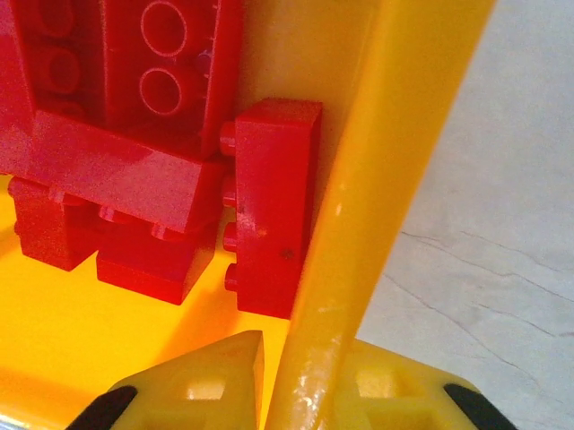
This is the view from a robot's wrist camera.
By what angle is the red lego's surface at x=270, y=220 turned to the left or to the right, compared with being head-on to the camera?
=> 12 degrees to the left
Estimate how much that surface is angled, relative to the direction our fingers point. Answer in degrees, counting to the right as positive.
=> -9
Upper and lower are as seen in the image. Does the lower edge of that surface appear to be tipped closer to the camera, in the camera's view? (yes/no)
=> no
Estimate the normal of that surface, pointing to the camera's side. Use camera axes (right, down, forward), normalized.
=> x=-0.16, y=0.33, z=-0.93
